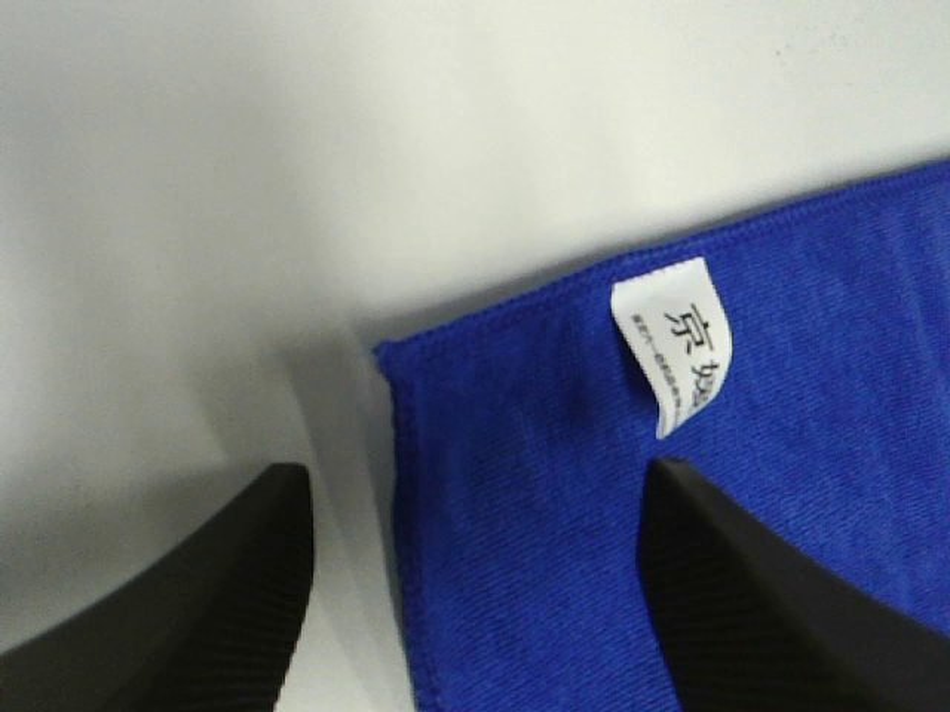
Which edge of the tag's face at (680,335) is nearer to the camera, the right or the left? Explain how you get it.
Normal (right, down, forward): [0.38, -0.30, -0.88]
Result: The left edge
